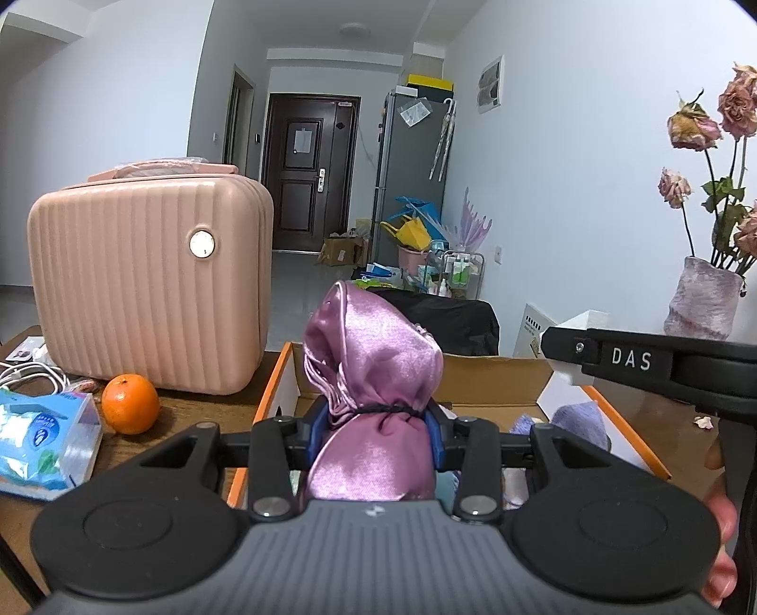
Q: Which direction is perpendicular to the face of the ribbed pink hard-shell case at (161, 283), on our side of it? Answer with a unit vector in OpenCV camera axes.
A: x=0.13, y=0.34, z=-0.93
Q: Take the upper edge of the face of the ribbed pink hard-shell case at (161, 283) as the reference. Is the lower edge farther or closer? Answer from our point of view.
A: farther
